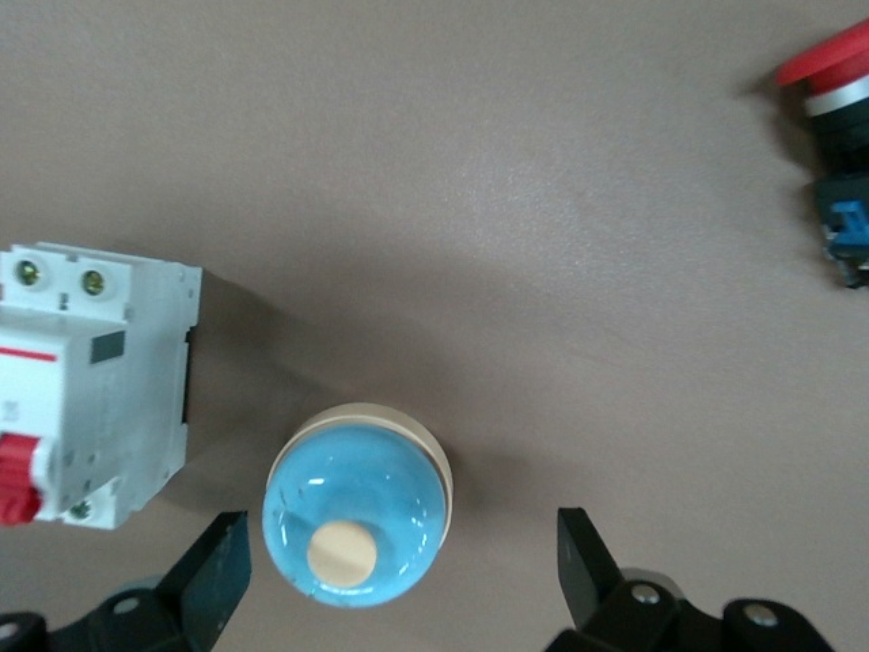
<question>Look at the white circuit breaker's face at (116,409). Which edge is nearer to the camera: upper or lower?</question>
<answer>upper</answer>
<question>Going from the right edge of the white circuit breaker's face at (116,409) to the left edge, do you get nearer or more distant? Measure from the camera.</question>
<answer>nearer</answer>
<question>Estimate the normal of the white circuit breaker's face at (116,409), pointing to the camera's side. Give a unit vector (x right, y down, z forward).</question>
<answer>x=0.99, y=0.15, z=0.00</answer>
